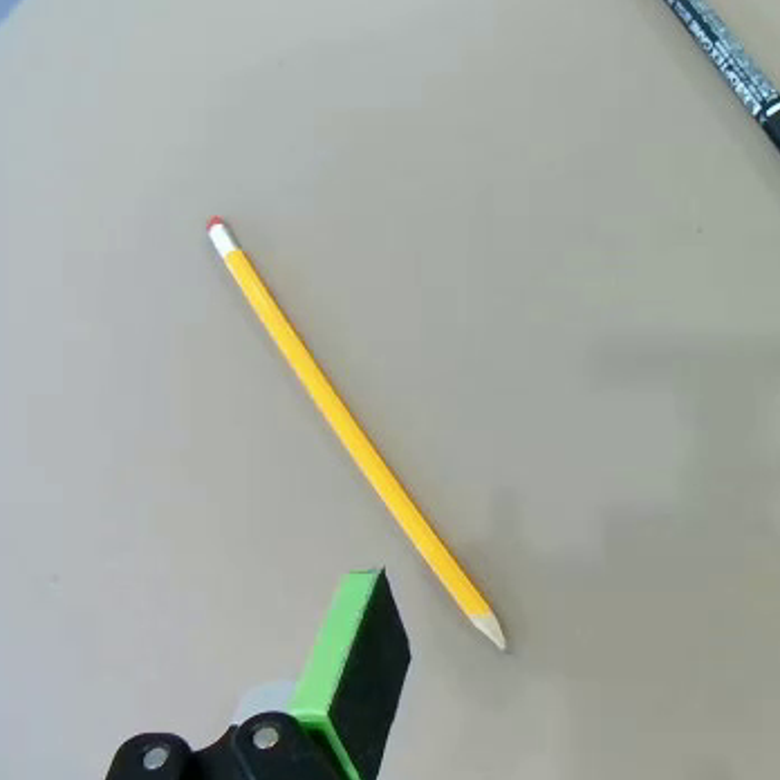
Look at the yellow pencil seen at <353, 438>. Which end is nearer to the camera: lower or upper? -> the lower end
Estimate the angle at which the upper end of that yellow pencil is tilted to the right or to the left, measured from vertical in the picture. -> 35 deg to the left
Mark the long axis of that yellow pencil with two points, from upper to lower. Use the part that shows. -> <212, 219> and <507, 646>
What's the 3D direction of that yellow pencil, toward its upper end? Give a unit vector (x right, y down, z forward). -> x=-0.56, y=-0.78, z=0.27
